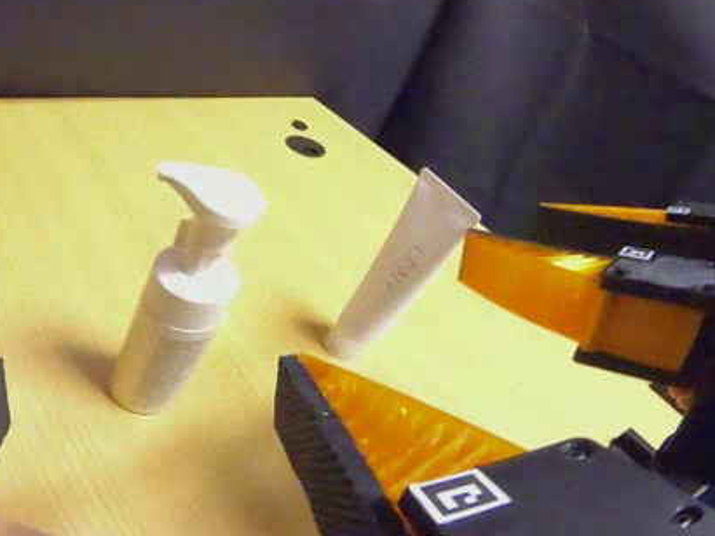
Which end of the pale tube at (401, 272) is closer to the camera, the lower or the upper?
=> upper
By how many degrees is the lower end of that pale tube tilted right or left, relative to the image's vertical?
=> left by 36 deg
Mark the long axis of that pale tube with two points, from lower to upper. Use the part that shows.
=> (336, 355) and (459, 184)
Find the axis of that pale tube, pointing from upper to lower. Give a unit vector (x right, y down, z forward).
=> [-0.40, 0.70, 0.59]
